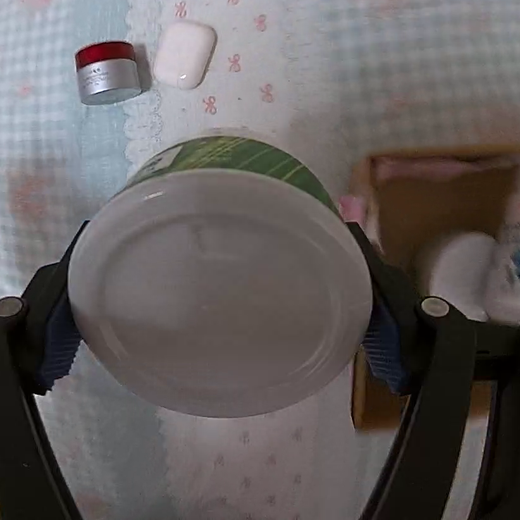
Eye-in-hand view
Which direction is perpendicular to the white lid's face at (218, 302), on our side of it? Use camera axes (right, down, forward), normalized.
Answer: x=0.00, y=0.45, z=-0.89
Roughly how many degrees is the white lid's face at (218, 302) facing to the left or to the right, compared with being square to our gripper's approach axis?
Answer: 6° to the left
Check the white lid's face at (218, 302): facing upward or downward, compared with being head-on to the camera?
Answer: Downward
